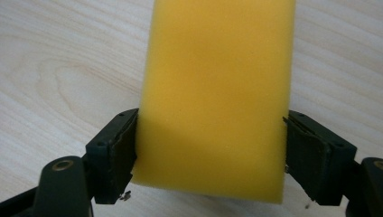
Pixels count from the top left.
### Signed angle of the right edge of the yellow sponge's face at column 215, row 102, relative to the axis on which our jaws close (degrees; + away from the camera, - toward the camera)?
-3

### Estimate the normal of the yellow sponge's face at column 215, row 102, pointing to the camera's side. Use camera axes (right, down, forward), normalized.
(-0.05, -0.09, -1.00)

